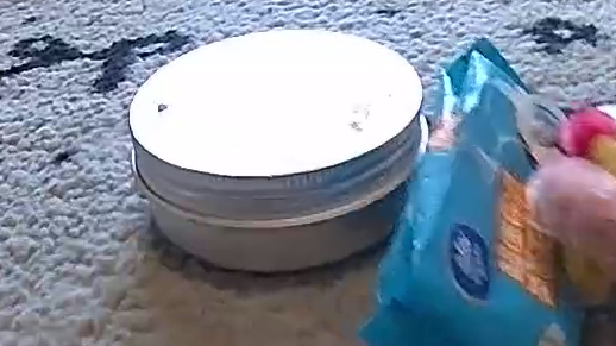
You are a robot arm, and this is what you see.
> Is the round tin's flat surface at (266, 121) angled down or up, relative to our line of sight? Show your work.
Normal (right, down, forward): [-0.09, -0.79, -0.61]
Result: up
